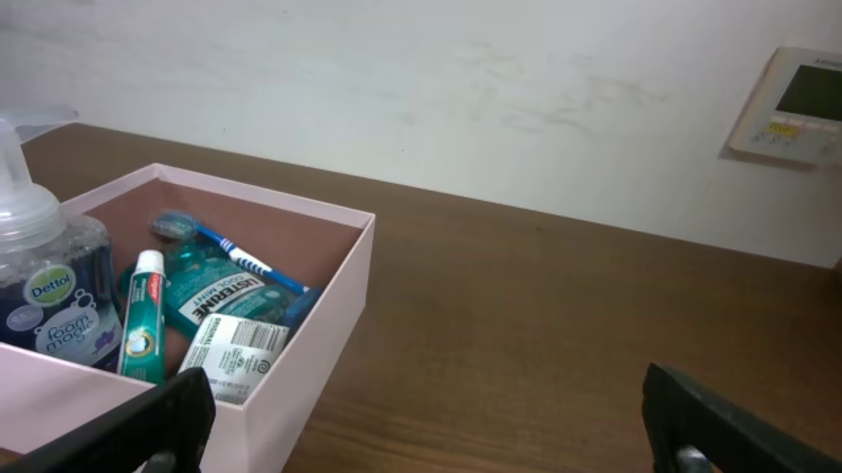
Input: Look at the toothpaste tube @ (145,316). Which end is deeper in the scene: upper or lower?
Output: Upper
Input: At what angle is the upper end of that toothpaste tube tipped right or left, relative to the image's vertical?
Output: Right by 4°
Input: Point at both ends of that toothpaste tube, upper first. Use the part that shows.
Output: (149,250) and (140,385)
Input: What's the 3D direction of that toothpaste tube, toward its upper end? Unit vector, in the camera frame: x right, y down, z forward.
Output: [-0.30, -0.77, 0.56]
